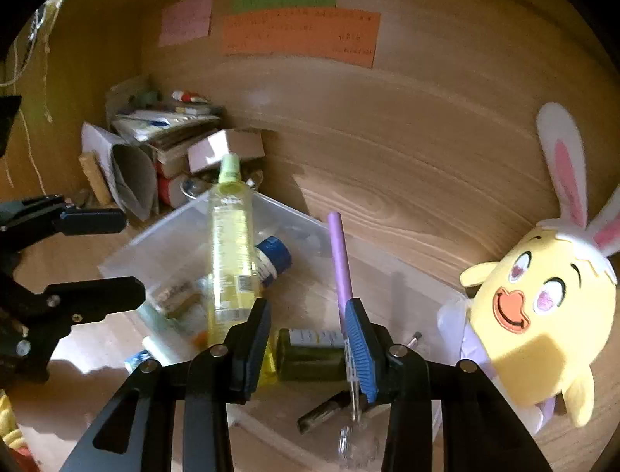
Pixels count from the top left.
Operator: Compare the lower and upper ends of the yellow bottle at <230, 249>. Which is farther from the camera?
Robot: Upper
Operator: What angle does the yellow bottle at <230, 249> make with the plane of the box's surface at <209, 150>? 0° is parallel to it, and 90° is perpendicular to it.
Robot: 39 degrees
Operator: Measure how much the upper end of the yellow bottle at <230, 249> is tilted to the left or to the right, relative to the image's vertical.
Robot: 0 degrees
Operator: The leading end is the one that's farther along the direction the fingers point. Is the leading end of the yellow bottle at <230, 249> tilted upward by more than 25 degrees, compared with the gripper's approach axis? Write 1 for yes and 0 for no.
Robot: 1
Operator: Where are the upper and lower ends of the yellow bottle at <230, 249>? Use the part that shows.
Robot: <235, 154> and <234, 345>
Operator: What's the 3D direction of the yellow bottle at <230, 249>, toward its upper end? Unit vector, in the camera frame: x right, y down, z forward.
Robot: x=-0.14, y=-0.87, z=0.47
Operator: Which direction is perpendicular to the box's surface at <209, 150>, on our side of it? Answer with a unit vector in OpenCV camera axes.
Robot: x=-0.39, y=0.32, z=-0.86
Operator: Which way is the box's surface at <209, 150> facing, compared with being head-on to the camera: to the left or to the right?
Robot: Left
